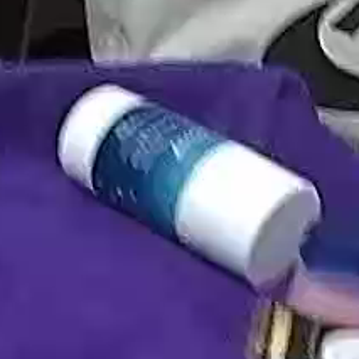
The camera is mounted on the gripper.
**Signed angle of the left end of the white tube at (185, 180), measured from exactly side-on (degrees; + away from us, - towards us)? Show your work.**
Ends: left (65, 117); right (302, 249)
Axis, right to left (right, down, forward): x=-0.75, y=-0.43, z=0.50
Result: 30

